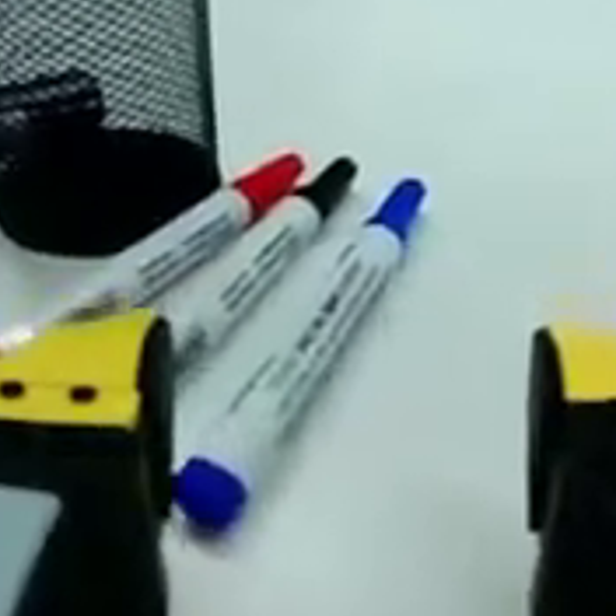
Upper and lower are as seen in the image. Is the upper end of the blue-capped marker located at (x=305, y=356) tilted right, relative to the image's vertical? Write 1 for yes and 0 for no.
1

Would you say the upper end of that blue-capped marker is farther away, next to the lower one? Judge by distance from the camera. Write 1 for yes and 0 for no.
1

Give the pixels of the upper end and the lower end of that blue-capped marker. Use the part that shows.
(x=417, y=181) and (x=186, y=523)

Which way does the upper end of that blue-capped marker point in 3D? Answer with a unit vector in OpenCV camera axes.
[0.41, -0.61, 0.68]

